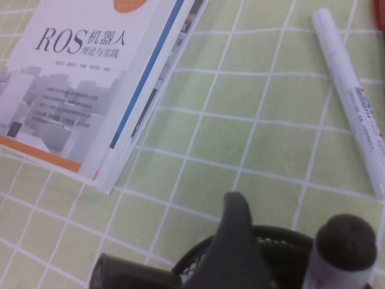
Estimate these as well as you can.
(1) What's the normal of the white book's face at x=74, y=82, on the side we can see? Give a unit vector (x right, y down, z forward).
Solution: (-0.43, -0.38, -0.82)
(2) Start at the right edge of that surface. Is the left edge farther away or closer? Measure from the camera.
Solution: Farther away.
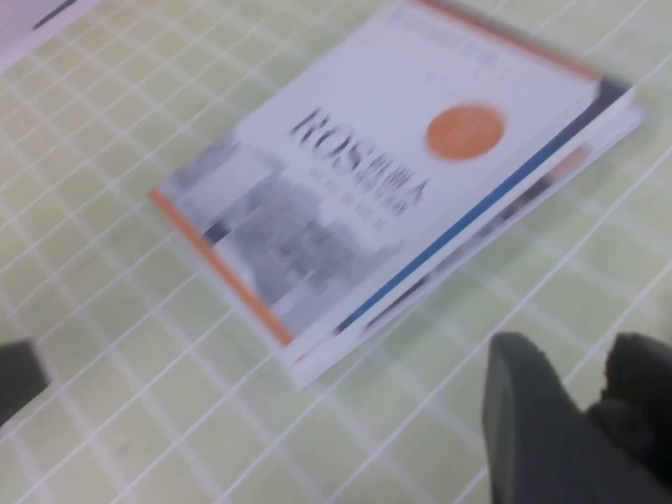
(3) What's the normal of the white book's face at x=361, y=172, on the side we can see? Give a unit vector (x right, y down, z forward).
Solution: (-0.25, -0.56, -0.79)
